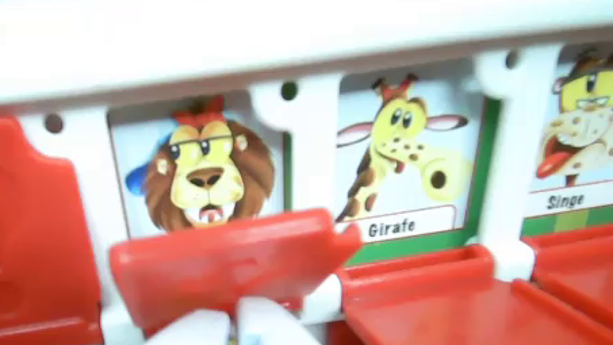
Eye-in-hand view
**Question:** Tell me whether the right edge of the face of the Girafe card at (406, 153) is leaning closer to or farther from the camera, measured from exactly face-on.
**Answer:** farther from the camera

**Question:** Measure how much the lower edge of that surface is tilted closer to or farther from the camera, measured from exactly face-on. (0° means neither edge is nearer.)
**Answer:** 17 deg farther from the camera

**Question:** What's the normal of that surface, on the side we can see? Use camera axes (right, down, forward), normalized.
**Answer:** [0.34, 0.27, -0.90]

